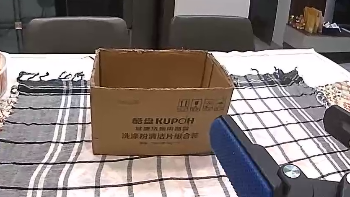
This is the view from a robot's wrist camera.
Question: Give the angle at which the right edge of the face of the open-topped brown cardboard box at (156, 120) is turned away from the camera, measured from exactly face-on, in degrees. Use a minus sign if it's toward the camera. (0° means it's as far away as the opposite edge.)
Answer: 7

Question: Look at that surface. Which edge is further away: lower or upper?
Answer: lower

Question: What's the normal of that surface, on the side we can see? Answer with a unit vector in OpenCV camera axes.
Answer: x=0.16, y=0.58, z=-0.80

